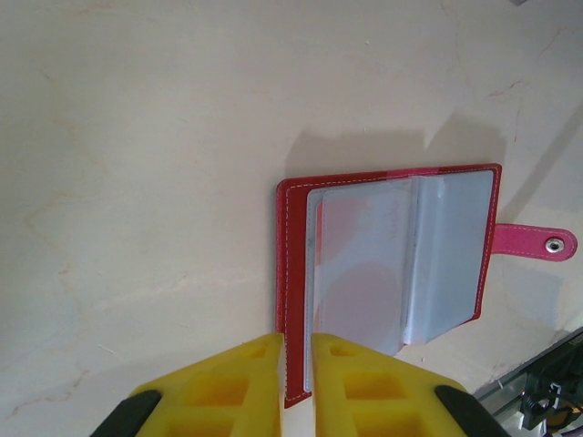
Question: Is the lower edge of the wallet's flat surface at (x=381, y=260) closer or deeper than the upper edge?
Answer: deeper

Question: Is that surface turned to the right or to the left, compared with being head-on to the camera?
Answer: to the right

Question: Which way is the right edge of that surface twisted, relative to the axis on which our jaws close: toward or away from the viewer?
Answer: away from the viewer

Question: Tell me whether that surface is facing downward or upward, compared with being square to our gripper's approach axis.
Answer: upward

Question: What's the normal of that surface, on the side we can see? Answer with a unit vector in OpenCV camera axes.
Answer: [0.52, 0.21, -0.83]

